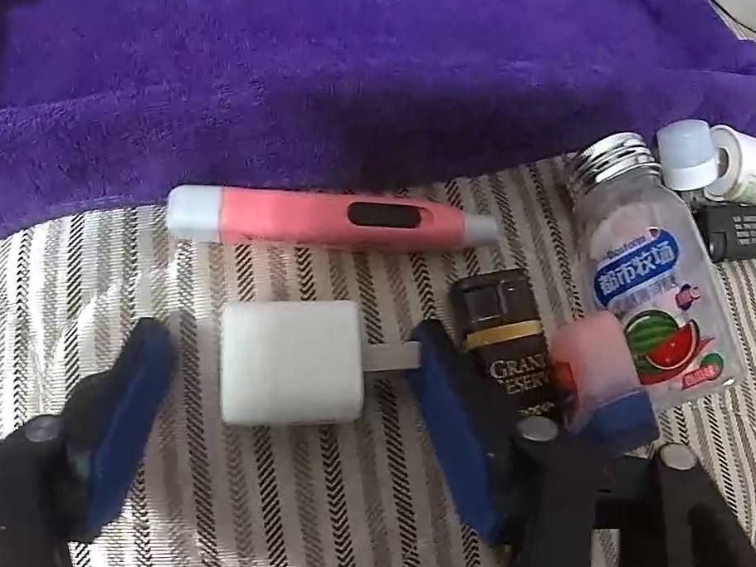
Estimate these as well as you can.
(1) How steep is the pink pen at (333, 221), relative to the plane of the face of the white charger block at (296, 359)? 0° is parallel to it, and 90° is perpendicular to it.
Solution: 3°.
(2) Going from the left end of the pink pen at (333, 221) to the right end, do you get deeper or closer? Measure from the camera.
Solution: Deeper.
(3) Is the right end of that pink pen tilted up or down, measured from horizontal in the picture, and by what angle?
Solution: 4° down.
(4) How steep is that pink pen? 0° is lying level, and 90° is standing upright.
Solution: 4°.
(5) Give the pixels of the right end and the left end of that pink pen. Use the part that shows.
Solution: (499, 232) and (167, 209)
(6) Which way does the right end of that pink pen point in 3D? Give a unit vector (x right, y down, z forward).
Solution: x=0.96, y=0.04, z=0.27
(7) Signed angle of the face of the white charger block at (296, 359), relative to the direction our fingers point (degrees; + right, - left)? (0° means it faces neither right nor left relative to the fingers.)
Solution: 3
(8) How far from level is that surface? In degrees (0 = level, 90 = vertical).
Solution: 3°.
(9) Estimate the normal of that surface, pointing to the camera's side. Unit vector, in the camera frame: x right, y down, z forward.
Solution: x=0.22, y=-0.26, z=-0.94
